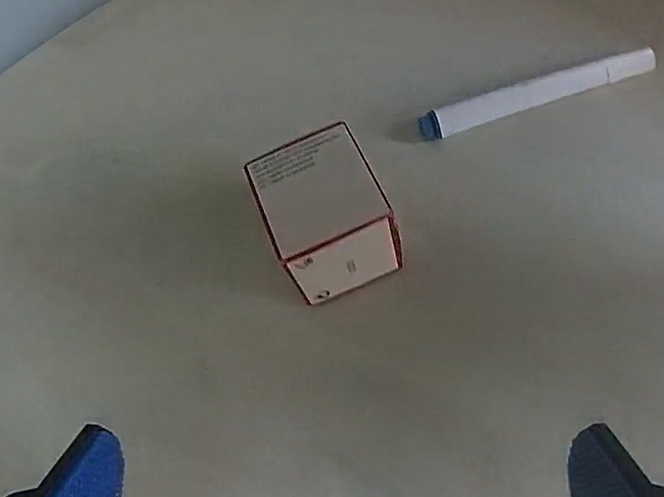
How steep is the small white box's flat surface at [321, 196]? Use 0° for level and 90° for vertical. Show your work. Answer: Normal (right, down, forward): (-0.16, -0.43, -0.89)
Up: (-0.17, -0.44, -0.88)
Result: 1°
